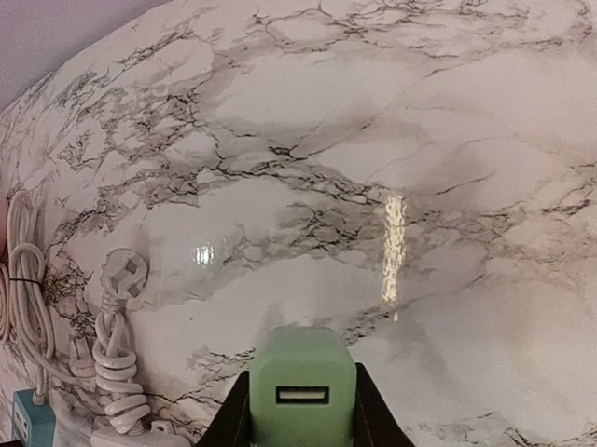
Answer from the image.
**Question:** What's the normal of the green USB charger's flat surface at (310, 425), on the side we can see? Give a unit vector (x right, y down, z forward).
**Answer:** (0.01, -0.08, -1.00)

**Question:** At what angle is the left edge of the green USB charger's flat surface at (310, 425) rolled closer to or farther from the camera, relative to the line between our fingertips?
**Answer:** 1° farther from the camera

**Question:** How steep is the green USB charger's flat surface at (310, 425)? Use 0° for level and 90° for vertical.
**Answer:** 21°

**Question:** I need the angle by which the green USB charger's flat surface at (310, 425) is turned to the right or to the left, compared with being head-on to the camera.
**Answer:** 3° to the right

